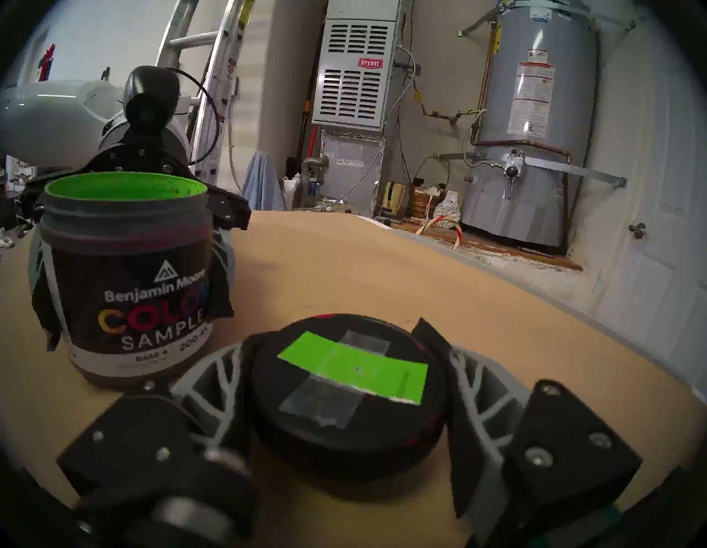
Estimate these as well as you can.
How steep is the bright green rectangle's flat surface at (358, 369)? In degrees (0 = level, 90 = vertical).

5 deg.

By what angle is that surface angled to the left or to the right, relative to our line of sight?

7 deg right.

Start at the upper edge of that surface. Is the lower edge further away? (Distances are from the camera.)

Nope.

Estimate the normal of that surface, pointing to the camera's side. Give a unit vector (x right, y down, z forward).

(0.07, -0.92, -0.39)

